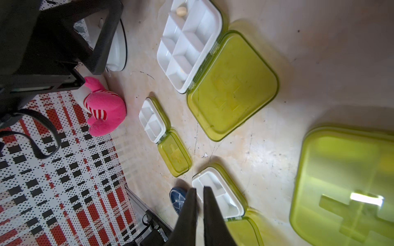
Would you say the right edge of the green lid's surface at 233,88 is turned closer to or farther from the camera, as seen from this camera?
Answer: Closer to the camera
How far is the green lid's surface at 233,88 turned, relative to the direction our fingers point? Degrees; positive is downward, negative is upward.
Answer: -1
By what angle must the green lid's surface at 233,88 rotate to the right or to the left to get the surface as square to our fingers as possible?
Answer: Turn it 41 degrees to the right
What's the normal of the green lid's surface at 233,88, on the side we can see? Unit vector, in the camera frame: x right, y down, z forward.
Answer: x=-0.66, y=0.33, z=-0.68
